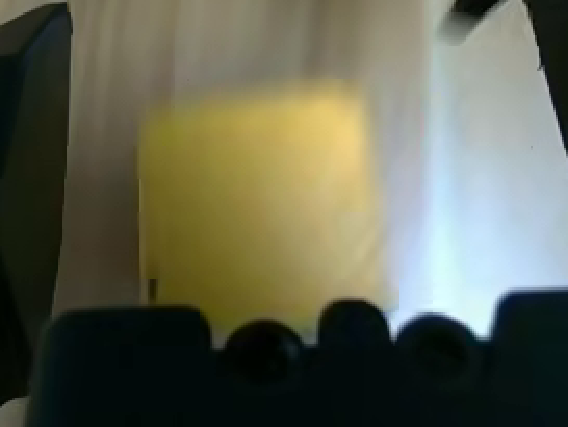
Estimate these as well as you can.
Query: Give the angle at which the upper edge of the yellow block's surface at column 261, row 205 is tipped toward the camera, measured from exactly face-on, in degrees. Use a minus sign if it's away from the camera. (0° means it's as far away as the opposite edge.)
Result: -4
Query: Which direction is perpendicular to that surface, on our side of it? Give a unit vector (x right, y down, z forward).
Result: (0.01, -0.06, -1.00)
